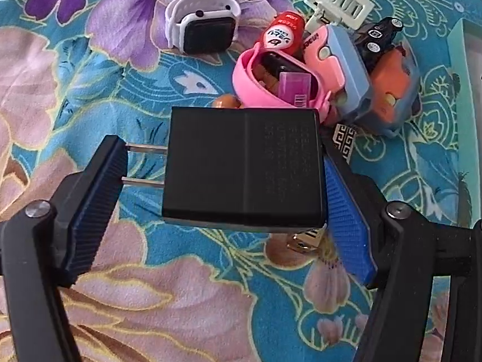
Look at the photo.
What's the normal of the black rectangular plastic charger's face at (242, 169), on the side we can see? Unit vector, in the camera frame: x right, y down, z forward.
(0.07, -0.20, -0.98)
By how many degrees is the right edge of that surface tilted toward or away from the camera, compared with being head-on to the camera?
4 deg away
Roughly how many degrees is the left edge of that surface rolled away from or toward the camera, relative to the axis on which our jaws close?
1 deg away
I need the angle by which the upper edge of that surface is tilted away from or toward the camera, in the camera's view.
13 deg away
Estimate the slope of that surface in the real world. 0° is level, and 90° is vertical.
7 deg
